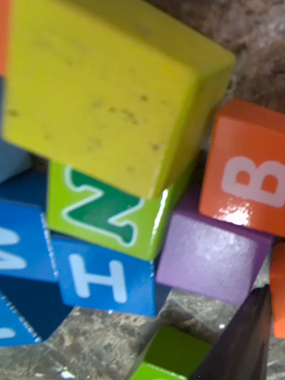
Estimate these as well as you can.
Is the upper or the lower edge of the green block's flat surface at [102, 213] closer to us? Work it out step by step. Normal (right, down, forward): [-0.50, 0.51, -0.70]
Result: upper
